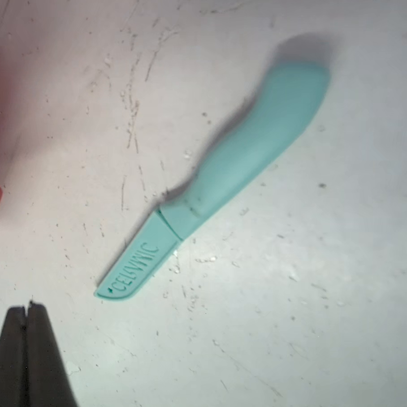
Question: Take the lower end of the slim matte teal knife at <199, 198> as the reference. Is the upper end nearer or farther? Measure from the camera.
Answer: Nearer.

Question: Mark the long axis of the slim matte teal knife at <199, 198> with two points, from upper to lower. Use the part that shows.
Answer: <326, 68> and <99, 300>

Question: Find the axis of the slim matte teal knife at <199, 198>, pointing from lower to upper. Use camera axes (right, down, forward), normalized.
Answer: x=0.59, y=-0.63, z=-0.51

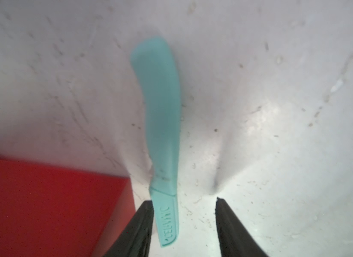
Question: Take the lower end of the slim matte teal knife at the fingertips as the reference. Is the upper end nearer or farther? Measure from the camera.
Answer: Nearer.

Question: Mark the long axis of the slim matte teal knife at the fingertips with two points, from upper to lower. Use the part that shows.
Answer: <156, 37> and <168, 245>

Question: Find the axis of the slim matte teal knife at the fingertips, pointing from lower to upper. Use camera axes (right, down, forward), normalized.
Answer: x=-0.01, y=-0.88, z=-0.48

